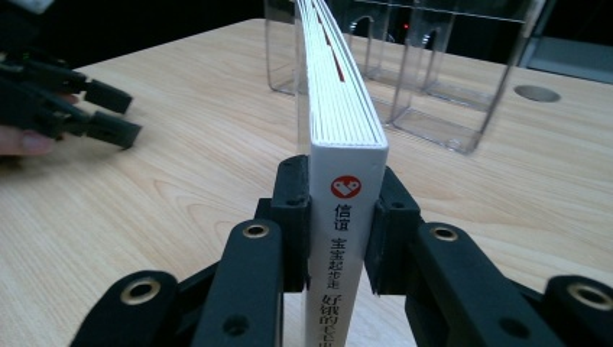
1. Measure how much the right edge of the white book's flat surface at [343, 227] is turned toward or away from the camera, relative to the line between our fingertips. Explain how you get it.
Normal (right, down, forward): [0.03, 0.52, -0.85]
Line between the fingertips: [1.00, 0.01, 0.01]
Result: Away from the camera by 1 deg
